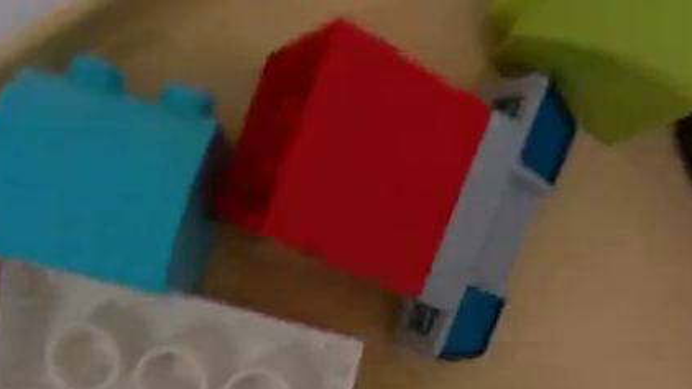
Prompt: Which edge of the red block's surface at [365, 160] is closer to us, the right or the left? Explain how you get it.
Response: Normal (right, down, forward): [0.32, 0.02, -0.95]
Result: The left edge

